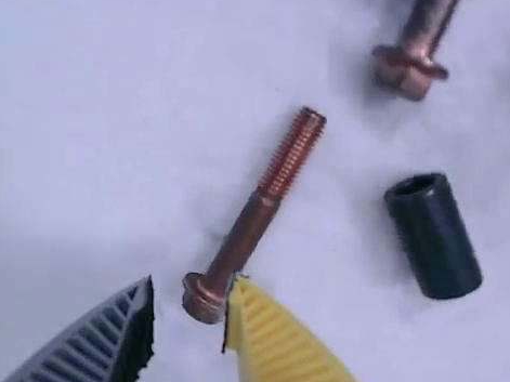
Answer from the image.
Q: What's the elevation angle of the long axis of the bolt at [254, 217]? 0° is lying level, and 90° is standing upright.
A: 4°
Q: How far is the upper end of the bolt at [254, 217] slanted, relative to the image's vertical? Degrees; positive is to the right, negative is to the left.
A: 32
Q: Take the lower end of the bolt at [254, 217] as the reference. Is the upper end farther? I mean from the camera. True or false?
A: False
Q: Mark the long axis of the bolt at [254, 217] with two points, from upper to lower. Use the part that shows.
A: [319, 113] and [192, 318]
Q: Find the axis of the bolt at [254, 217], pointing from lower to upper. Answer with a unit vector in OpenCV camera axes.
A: [0.50, -0.84, -0.18]
